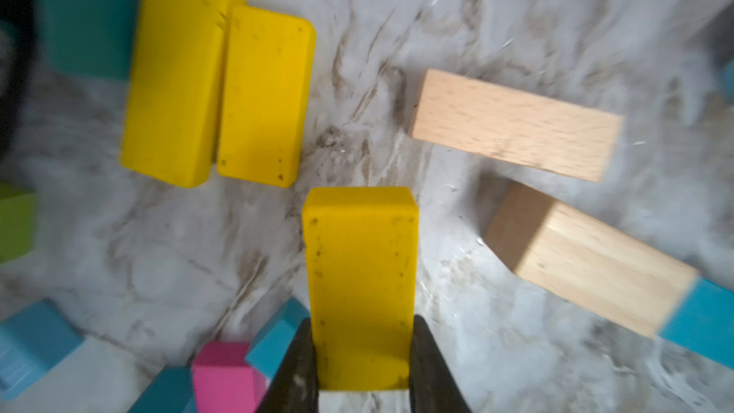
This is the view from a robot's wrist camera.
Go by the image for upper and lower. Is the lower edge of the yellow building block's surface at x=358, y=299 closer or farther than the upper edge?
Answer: Farther
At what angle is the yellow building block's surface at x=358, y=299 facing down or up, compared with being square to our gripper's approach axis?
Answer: 9 degrees up
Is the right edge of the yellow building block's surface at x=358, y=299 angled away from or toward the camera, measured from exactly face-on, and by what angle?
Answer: 3 degrees toward the camera
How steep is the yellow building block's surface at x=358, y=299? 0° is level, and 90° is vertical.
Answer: 6 degrees
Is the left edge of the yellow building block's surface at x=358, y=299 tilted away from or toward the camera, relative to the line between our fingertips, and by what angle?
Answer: 1 degree away from the camera
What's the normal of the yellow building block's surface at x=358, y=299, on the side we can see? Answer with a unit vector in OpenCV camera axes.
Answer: x=-0.02, y=0.41, z=-0.91
